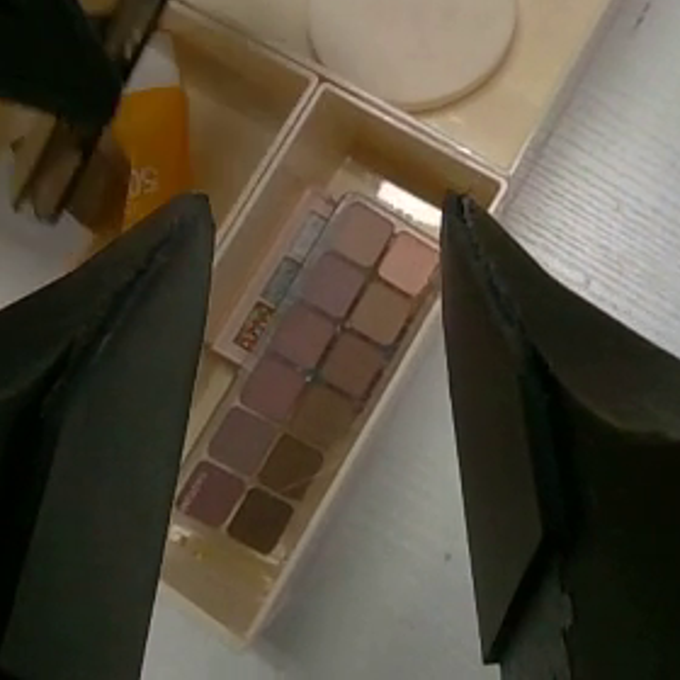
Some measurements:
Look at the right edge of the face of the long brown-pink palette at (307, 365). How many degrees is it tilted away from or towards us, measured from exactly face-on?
Away from us by 4 deg

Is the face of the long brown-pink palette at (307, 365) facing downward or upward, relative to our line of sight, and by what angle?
Downward by 9 deg

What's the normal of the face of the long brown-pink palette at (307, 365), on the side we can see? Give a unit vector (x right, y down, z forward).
x=0.10, y=0.12, z=-0.99

